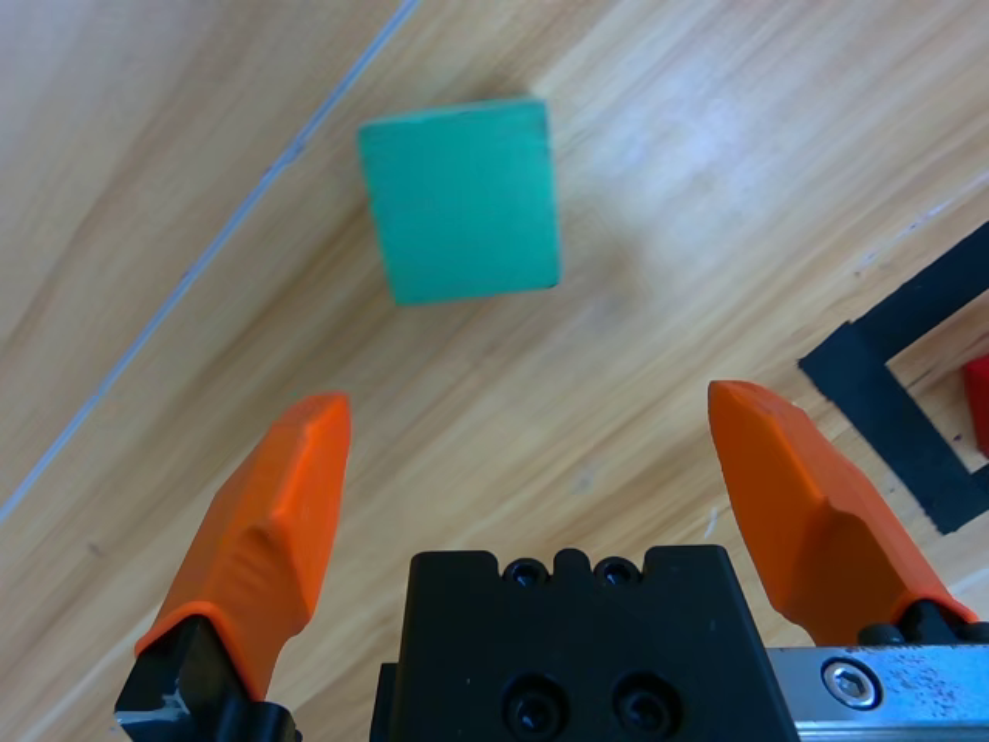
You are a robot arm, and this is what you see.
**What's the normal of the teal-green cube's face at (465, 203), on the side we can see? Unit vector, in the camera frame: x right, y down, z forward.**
x=0.01, y=0.44, z=-0.90

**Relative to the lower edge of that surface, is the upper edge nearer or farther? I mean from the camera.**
Nearer

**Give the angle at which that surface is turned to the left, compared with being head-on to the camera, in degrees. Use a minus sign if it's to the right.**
2

